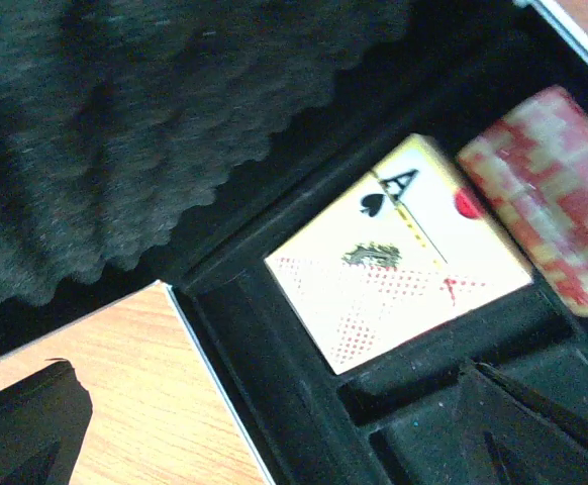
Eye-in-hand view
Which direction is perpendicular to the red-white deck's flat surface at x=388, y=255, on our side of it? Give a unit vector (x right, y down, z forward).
[-0.42, 0.08, -0.91]
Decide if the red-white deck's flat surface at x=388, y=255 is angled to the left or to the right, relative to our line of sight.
Left.
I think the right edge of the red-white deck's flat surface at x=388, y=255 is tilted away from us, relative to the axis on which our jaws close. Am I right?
No.
